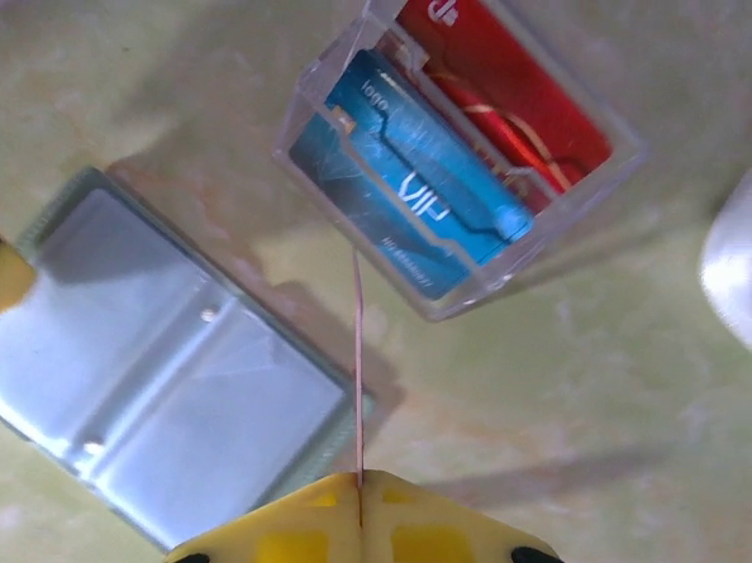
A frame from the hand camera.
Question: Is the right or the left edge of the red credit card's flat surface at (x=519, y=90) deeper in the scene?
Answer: the left edge

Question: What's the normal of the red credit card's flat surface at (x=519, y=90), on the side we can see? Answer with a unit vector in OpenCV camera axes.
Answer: (-0.40, 0.42, -0.81)

